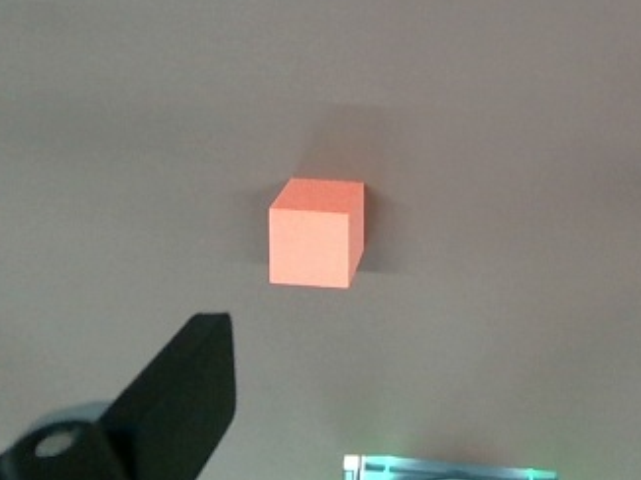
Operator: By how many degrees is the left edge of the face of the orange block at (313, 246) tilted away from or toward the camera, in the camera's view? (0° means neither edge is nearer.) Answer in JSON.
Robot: {"direction": "away", "degrees": 15}
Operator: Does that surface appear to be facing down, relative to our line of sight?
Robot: Yep
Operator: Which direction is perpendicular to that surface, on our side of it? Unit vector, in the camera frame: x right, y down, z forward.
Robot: x=-0.22, y=0.43, z=-0.88
